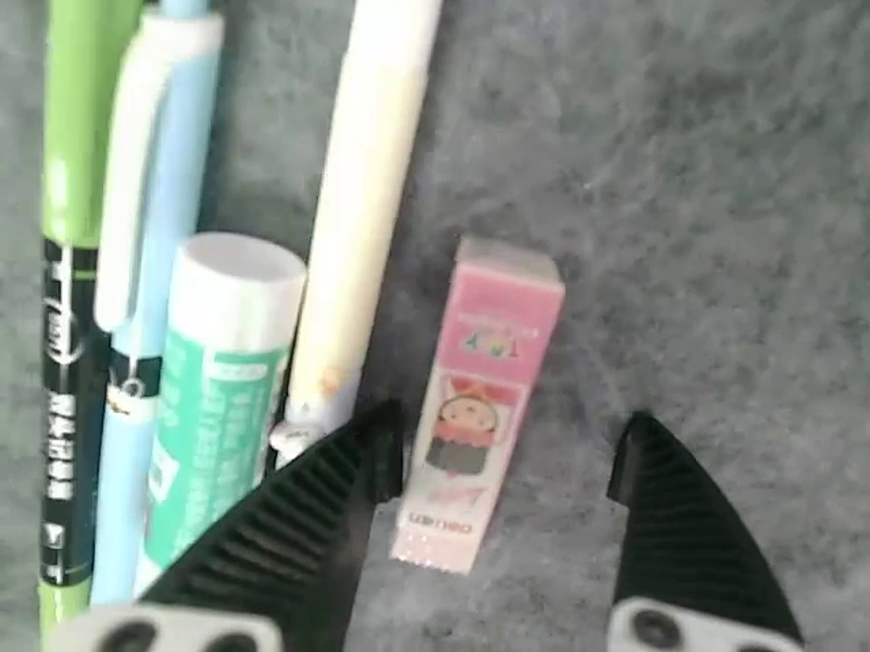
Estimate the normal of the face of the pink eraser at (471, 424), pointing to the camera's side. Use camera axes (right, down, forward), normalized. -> (-0.06, 0.40, -0.92)
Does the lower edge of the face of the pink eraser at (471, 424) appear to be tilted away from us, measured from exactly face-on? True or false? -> true
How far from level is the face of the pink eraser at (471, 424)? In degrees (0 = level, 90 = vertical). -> 2 degrees
